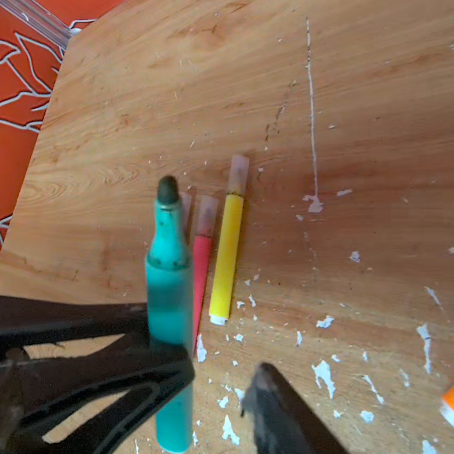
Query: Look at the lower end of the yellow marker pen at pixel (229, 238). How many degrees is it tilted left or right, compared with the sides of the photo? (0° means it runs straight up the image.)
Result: 8° left.
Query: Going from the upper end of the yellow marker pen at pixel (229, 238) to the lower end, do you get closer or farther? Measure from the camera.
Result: Closer.
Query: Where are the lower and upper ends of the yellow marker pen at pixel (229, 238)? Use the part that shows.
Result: (217, 324) and (240, 155)
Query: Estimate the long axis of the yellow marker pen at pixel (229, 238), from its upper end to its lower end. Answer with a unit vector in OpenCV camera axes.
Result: (-0.16, 0.96, -0.23)
